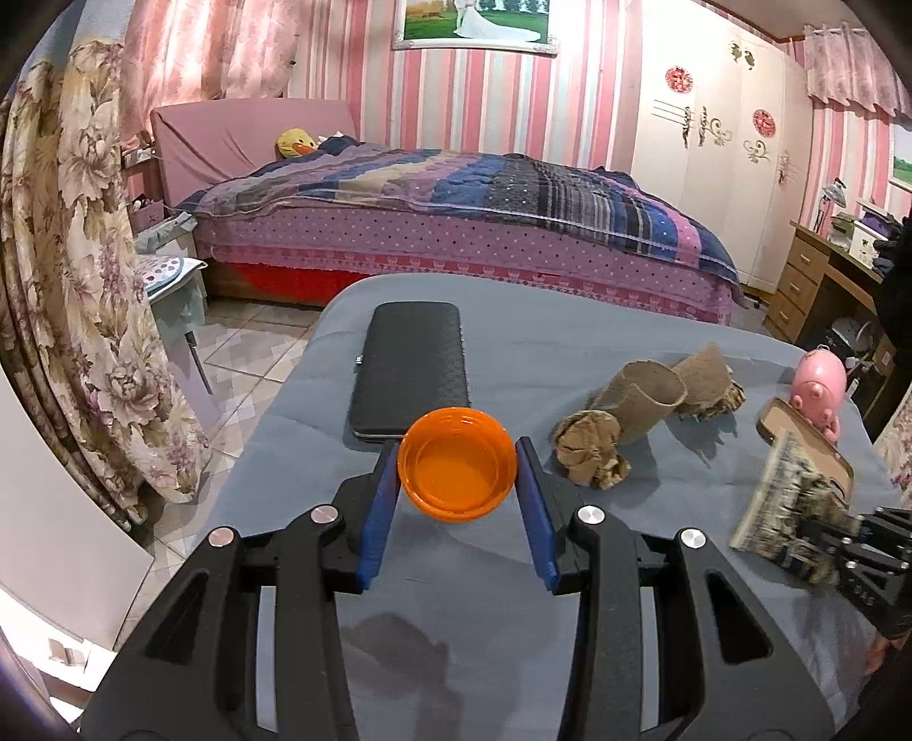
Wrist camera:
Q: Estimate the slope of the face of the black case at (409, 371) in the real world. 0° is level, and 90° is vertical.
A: 2 degrees
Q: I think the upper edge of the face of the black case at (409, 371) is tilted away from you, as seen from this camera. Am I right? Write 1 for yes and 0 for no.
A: 1
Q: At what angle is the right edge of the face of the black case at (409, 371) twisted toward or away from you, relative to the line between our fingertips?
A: away by 2 degrees
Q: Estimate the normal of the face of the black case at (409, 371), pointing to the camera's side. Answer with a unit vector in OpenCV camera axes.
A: [0.05, -0.74, -0.67]
